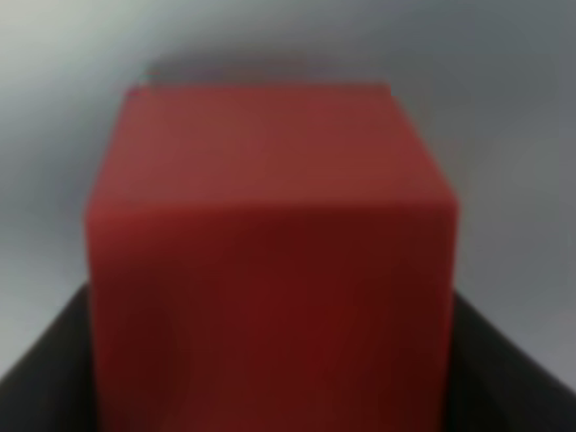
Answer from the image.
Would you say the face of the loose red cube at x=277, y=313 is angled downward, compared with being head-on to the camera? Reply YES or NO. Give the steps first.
Normal (right, down, forward): (0.11, 0.42, -0.90)
Result: YES

